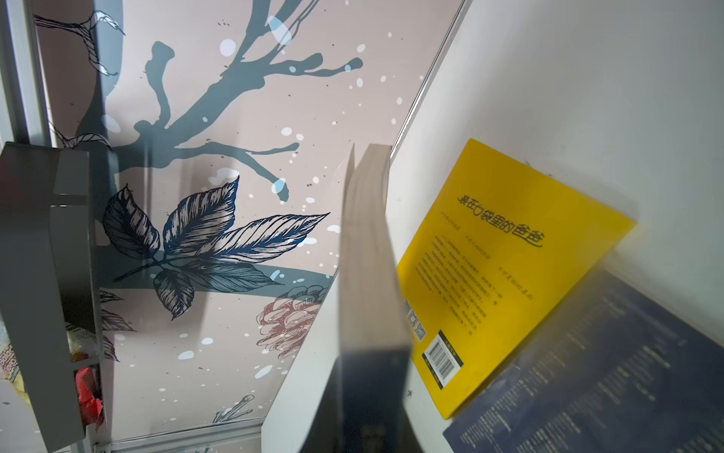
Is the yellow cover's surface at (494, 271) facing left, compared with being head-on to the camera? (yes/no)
Yes.
